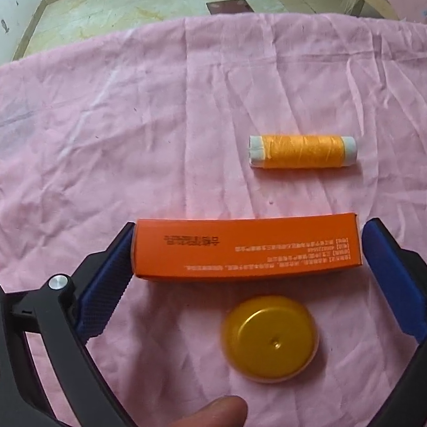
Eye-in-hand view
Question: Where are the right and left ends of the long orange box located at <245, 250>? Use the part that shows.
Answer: <360, 241> and <131, 247>

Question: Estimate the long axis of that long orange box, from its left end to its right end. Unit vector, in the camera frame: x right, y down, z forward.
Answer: (1.00, -0.01, -0.04)

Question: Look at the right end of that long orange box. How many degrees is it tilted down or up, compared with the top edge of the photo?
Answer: 2 deg up

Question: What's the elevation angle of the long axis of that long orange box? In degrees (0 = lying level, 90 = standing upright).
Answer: 0 deg

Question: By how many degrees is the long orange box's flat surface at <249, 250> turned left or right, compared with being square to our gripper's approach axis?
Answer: 6 deg right

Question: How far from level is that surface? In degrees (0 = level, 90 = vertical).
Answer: 3 deg

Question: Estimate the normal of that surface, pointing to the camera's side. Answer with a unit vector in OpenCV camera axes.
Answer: (-0.04, -0.26, -0.97)

